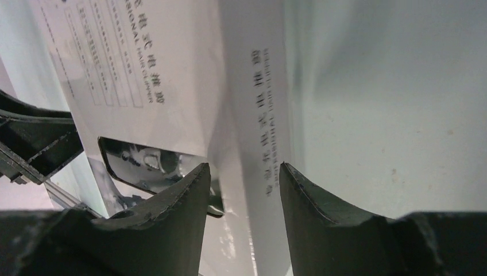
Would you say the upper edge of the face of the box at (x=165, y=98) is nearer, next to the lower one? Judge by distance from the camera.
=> Yes.
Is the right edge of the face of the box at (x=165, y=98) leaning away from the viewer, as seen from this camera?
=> No.
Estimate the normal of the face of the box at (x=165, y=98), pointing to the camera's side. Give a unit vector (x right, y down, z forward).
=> [-0.57, 0.34, -0.75]
